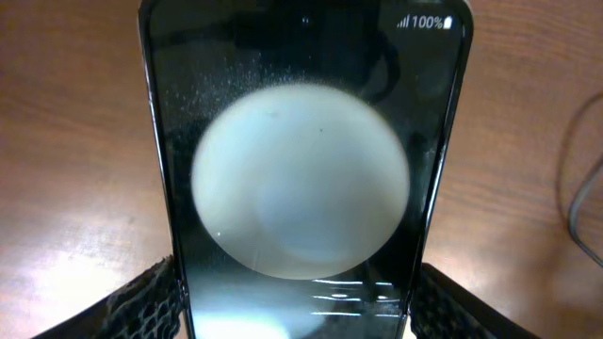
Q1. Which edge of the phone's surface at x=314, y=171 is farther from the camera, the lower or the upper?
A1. lower

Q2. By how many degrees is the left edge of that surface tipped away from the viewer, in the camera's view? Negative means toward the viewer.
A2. -3

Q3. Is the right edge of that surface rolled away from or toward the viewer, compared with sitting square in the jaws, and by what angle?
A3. away by 1 degree

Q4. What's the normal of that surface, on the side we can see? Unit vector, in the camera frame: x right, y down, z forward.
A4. [0.01, 0.33, -0.94]

